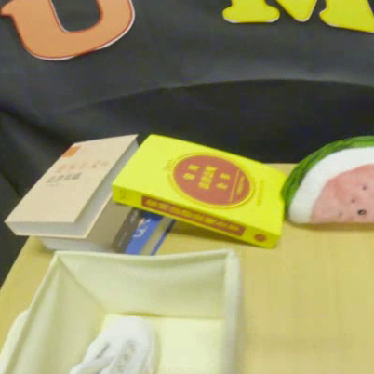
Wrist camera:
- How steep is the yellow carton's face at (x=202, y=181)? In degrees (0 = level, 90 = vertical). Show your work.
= Normal (right, down, forward): x=0.16, y=-0.73, z=-0.67
Up: x=-0.21, y=-0.81, z=-0.55
Result: 23 degrees.
